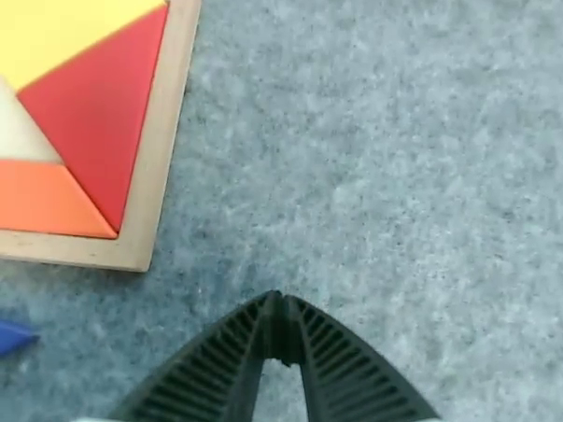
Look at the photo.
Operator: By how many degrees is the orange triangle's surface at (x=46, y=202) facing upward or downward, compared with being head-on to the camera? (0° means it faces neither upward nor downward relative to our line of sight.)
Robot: up by 20 degrees
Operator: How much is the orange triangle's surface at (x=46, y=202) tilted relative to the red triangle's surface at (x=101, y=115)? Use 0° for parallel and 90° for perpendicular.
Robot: 2 degrees
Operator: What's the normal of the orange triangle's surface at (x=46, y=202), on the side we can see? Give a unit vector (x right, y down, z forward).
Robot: x=-0.03, y=-0.29, z=-0.96
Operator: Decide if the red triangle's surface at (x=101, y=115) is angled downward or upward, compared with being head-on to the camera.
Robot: up
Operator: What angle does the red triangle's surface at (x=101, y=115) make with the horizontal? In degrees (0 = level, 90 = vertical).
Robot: 2 degrees
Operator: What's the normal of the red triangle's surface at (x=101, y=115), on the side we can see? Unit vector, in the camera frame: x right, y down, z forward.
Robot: x=0.00, y=-0.30, z=-0.95
